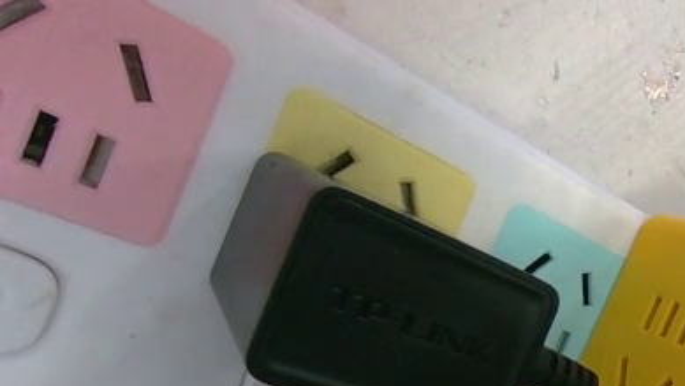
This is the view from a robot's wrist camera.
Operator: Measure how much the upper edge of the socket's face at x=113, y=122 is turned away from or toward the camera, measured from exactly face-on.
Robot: 1 degree toward.
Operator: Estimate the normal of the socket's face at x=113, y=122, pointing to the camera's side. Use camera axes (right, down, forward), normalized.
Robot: x=0.23, y=0.07, z=-0.97
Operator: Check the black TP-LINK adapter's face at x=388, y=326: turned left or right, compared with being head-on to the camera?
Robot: Right.
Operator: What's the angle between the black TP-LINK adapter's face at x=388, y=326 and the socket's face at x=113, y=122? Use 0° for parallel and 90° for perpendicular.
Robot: 3 degrees.
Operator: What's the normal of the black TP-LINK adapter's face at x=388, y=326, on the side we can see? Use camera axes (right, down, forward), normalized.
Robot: x=0.19, y=0.07, z=-0.98
